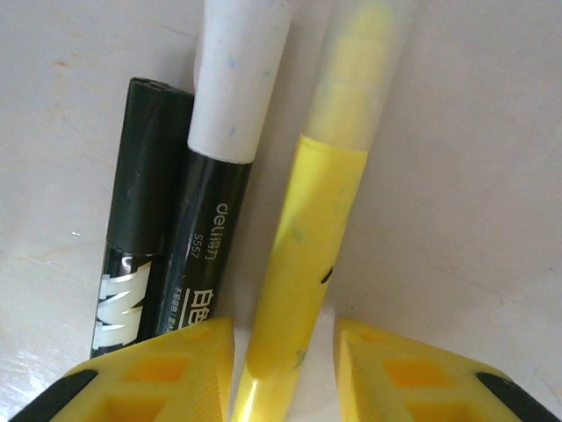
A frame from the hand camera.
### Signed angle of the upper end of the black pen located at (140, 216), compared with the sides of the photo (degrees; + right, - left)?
8

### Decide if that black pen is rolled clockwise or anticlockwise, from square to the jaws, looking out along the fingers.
Clockwise.

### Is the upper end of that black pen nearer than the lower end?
Yes.

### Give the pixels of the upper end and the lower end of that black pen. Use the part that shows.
(159, 82) and (121, 357)

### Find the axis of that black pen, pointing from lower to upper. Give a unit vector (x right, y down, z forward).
[0.25, -0.92, -0.31]

